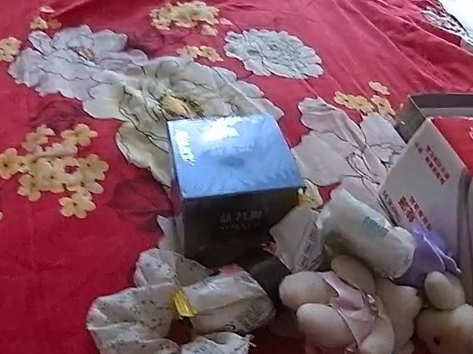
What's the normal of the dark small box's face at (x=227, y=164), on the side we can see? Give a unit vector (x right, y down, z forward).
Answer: (0.07, -0.70, -0.71)
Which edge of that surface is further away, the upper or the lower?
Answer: Upper.
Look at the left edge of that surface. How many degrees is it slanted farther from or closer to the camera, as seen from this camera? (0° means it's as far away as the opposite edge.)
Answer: 4° closer.
